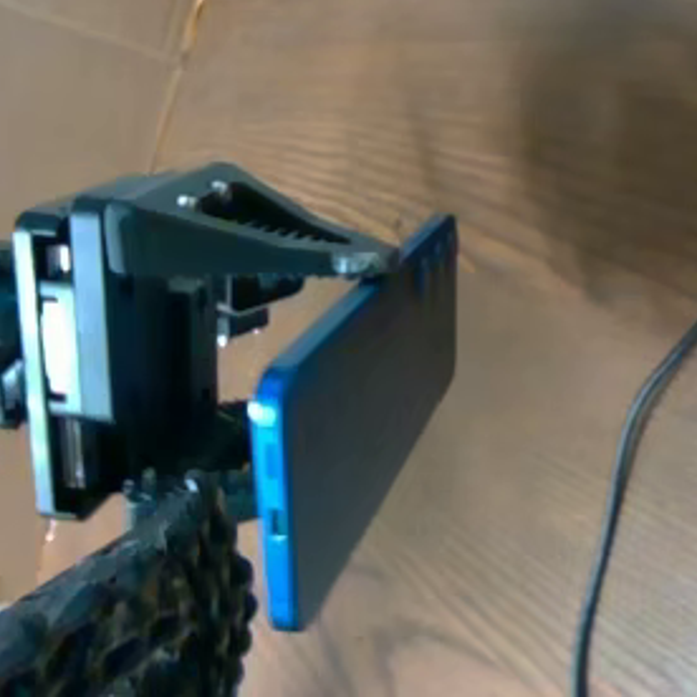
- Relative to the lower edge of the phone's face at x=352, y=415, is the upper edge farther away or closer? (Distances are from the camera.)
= Closer.
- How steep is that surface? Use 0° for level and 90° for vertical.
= 53°.
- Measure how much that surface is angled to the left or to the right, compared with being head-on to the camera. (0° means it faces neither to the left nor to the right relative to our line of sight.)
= 69° to the right.
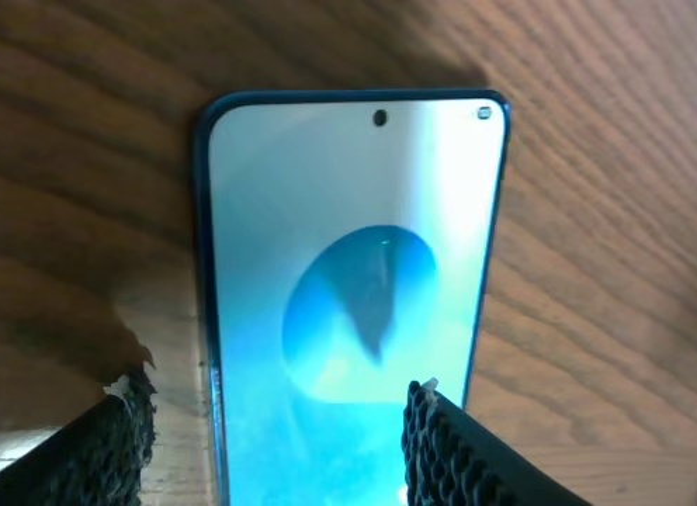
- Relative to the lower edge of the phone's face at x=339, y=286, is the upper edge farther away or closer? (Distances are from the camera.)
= Closer.
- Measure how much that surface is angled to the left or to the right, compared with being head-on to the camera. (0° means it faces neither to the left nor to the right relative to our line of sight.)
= 32° to the right.
